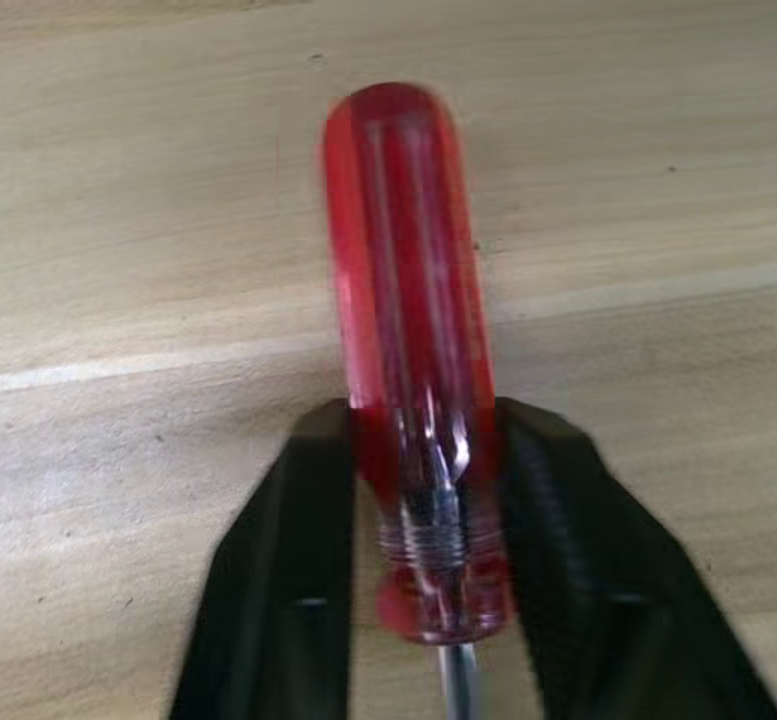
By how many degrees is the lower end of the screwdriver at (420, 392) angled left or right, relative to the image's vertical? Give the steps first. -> Ends: lower (462, 718); upper (380, 83)
Result: 7° right
